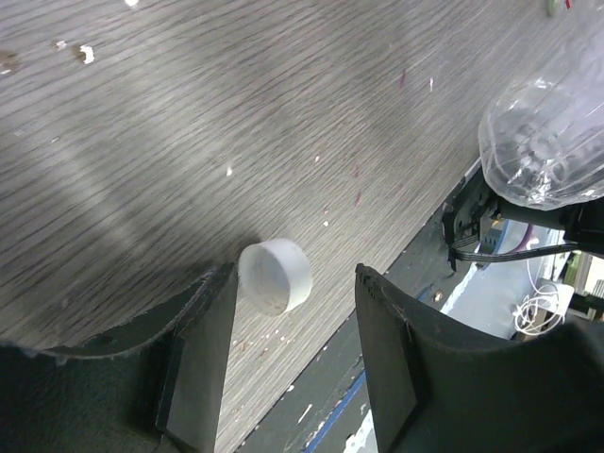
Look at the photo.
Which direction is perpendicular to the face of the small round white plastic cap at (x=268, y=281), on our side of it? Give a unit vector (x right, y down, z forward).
(-0.62, 0.25, -0.74)
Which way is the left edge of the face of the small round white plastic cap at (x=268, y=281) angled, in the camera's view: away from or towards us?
away
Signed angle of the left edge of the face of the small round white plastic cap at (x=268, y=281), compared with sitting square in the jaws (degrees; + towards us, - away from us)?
-39
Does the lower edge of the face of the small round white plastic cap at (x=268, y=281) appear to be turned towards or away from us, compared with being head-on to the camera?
away
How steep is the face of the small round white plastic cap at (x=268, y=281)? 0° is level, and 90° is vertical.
83 degrees
